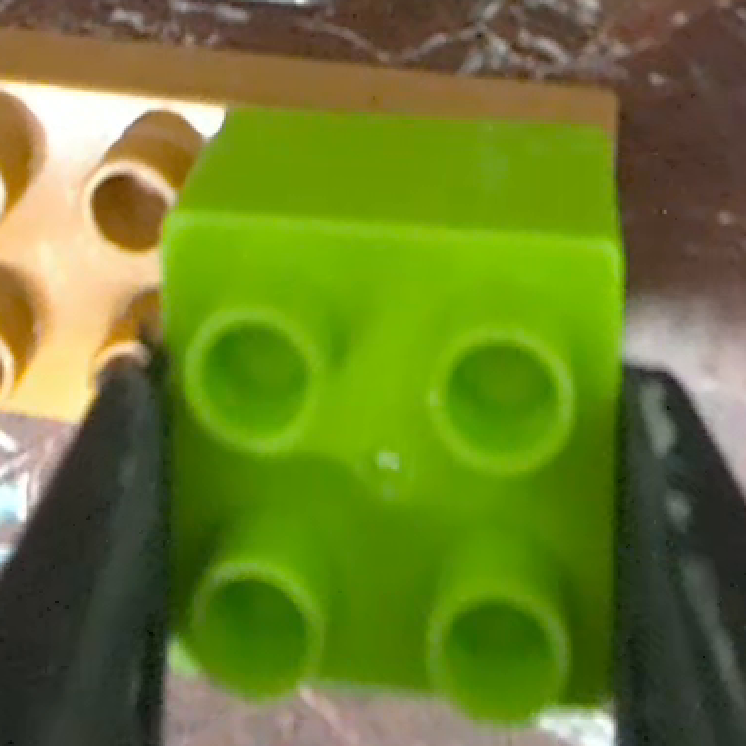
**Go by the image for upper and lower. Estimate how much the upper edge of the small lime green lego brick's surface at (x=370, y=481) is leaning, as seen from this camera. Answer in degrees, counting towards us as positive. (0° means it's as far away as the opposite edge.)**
29

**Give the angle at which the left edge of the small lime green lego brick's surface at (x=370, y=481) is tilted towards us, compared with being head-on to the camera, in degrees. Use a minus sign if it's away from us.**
-7

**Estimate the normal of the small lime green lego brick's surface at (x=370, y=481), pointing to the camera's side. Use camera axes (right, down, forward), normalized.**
x=-0.10, y=0.42, z=-0.90

